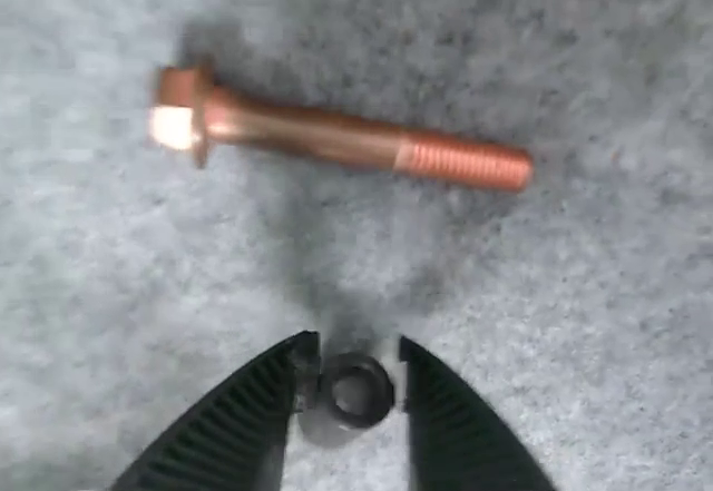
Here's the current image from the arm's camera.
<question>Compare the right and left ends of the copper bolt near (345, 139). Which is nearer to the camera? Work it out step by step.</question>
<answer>Ends: left (150, 101); right (532, 174)
Axis, right to left (right, down, forward): (-0.96, -0.14, -0.24)
Result: the left end</answer>
